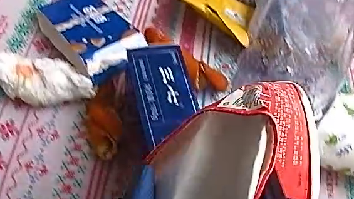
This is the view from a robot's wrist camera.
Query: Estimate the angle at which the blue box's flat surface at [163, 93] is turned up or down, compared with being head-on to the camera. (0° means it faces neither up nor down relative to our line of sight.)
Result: 34 degrees up.
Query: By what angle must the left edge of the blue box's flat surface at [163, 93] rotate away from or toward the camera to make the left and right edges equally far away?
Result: Turn it 10 degrees away from the camera.
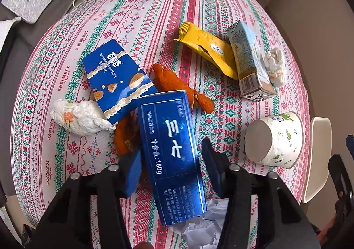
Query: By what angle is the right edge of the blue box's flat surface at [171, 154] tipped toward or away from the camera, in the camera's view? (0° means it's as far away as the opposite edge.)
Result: 4 degrees away.
